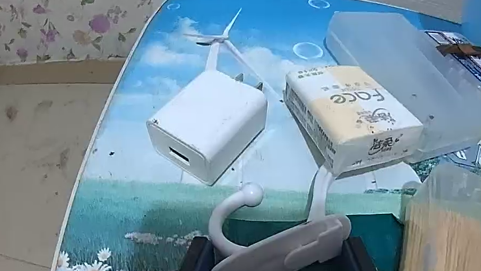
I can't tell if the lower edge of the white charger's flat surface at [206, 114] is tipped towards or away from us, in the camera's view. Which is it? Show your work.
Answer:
Normal (right, down, forward): [0.03, -0.61, -0.79]
Result: Towards us.
